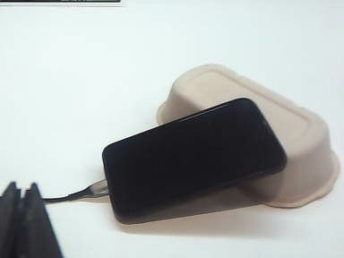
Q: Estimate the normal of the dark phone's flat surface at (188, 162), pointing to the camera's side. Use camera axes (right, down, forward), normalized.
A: [-0.23, -0.47, -0.85]
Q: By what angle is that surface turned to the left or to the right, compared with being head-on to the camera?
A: Left by 12°
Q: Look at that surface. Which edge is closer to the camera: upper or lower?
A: Lower
